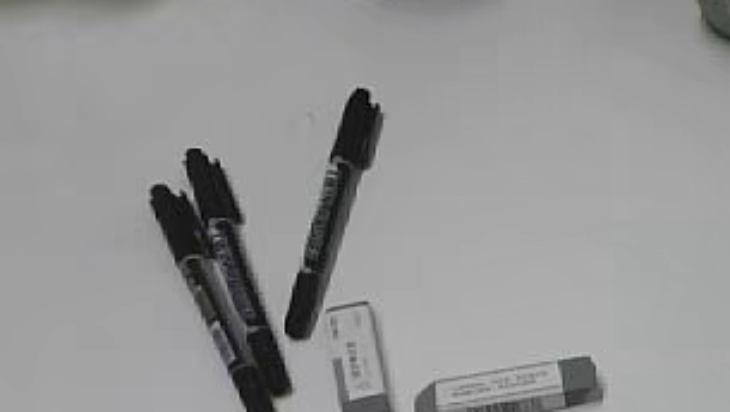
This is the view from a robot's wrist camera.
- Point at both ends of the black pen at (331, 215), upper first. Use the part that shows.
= (369, 91) and (292, 338)
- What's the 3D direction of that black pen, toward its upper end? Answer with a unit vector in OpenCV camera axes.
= (0.21, -0.69, 0.69)
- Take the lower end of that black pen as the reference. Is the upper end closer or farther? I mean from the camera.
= Farther
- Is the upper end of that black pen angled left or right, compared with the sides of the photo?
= Right
